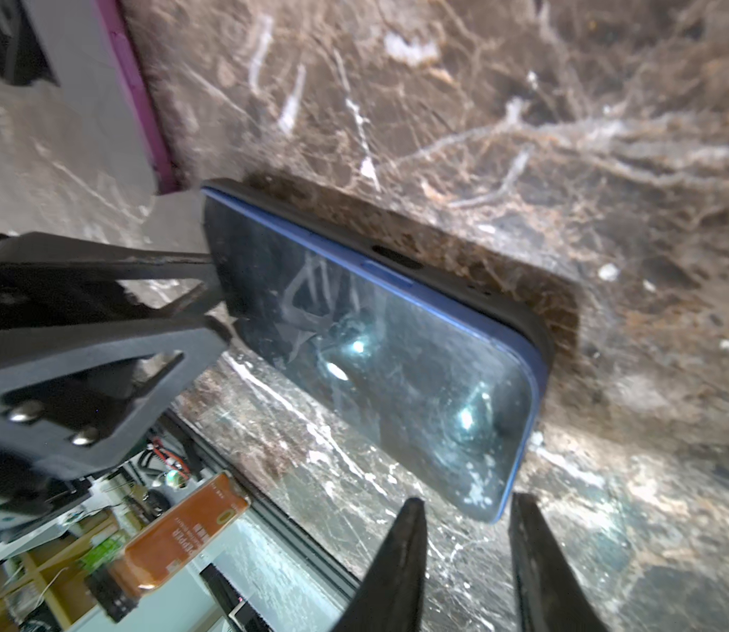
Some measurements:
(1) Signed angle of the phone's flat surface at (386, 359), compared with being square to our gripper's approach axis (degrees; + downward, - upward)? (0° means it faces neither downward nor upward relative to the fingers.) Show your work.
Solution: Normal (right, down, forward): [-0.72, 0.40, -0.57]
Fingers: [0.24, -0.46, 0.86]
Result: 1
